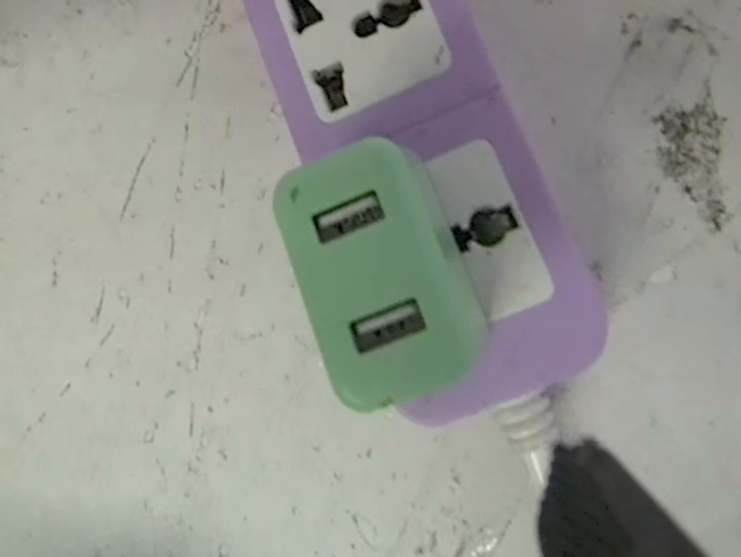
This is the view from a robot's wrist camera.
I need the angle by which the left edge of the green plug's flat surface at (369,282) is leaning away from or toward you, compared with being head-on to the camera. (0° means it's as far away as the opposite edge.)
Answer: away from me by 8°
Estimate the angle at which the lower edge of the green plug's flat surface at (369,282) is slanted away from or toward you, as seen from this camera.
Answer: away from me by 4°
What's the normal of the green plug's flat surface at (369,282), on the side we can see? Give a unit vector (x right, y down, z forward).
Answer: x=-0.13, y=0.06, z=-0.99
